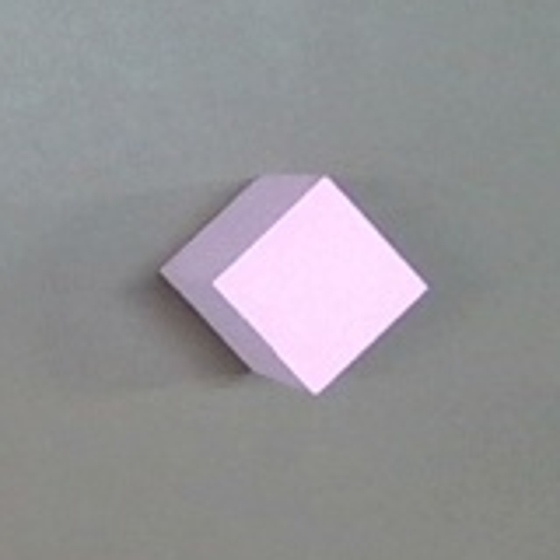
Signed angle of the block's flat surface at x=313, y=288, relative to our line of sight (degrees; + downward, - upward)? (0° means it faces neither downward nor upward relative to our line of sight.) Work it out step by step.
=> Normal (right, down, forward): x=0.36, y=0.07, z=-0.93
Result: 5
